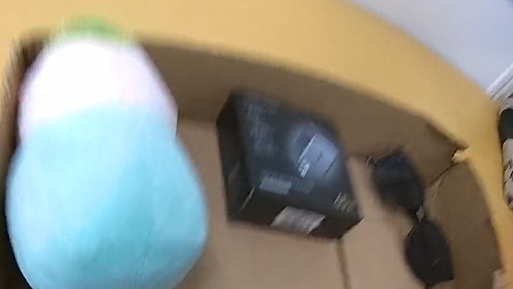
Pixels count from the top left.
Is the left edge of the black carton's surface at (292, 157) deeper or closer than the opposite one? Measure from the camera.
Closer.

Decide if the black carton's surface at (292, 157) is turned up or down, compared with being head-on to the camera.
Up.

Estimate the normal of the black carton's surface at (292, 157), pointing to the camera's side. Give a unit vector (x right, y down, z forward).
x=0.48, y=-0.57, z=-0.67

